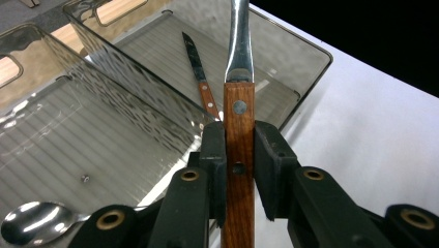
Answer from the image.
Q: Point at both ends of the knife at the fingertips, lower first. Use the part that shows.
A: (240, 247) and (240, 0)
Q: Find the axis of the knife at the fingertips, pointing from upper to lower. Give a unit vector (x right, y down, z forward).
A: x=0.00, y=1.00, z=0.04
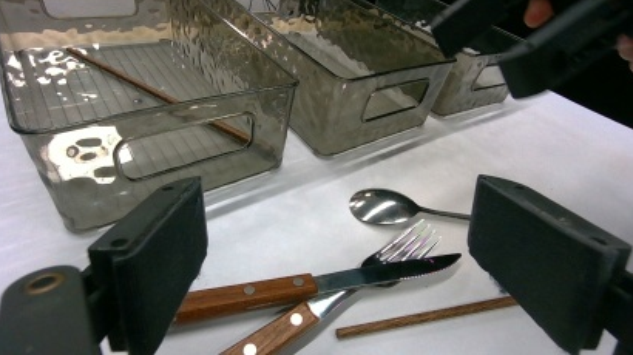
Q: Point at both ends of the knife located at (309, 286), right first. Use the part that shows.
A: (437, 263) and (174, 310)
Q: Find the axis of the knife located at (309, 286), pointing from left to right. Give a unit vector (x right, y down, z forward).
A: x=0.93, y=-0.06, z=0.35
